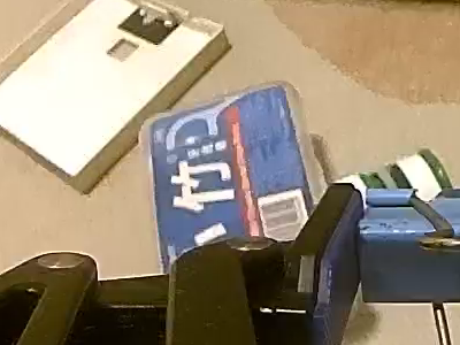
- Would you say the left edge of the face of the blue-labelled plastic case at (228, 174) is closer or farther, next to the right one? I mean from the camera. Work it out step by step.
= Normal (right, down, forward): (-0.28, -0.63, -0.73)
Result: Farther.
